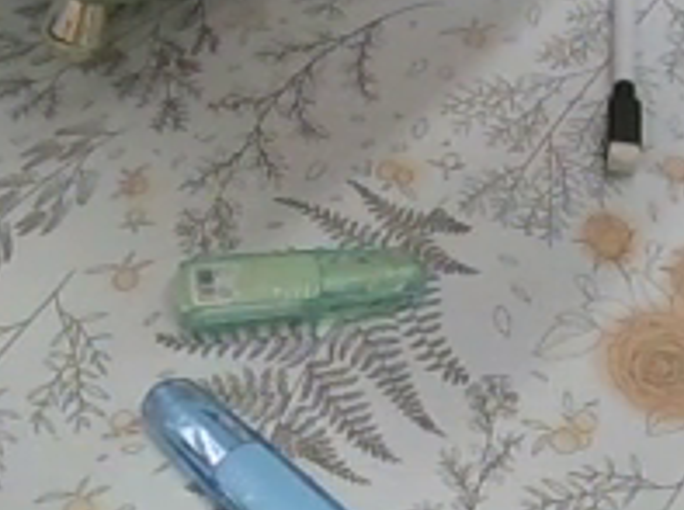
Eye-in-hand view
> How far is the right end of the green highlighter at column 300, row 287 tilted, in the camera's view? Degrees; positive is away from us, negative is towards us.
11
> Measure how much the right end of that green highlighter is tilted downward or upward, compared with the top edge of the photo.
4 degrees upward
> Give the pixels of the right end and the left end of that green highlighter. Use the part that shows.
column 426, row 277 and column 174, row 296
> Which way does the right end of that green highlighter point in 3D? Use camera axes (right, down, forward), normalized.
x=0.97, y=-0.07, z=0.22
